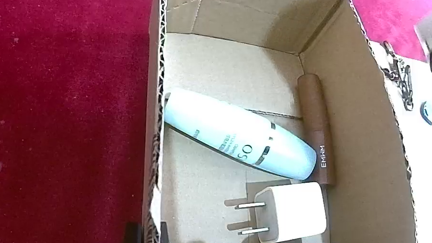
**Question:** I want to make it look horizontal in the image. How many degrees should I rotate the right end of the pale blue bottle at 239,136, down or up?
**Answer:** Turn it 23° up.

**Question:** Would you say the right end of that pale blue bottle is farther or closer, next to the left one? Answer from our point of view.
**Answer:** Farther.

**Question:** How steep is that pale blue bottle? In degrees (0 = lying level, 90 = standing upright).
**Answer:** 2°.

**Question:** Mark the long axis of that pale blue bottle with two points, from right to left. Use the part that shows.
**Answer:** 313,169 and 163,105

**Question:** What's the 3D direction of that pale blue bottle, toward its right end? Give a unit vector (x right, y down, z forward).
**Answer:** (0.92, 0.38, 0.12)

